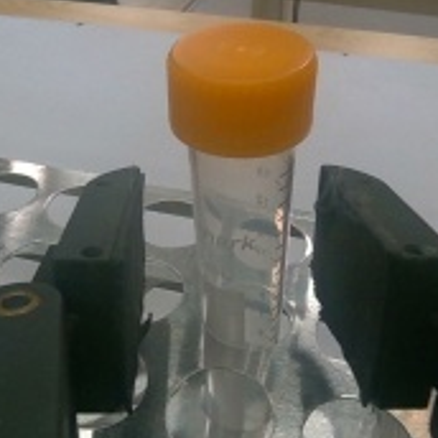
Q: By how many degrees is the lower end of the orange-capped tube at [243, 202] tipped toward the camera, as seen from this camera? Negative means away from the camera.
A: -45
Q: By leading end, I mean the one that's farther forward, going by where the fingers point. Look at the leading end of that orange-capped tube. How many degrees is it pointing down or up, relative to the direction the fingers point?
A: 66 deg down
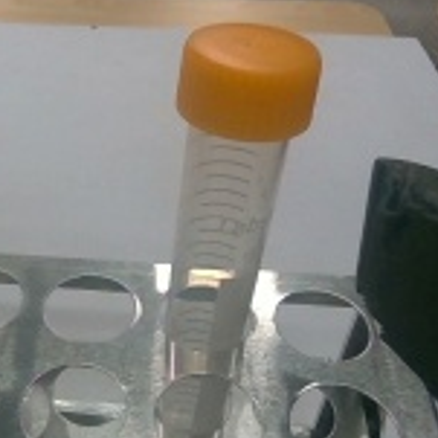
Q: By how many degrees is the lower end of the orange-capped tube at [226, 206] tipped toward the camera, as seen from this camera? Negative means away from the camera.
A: -40
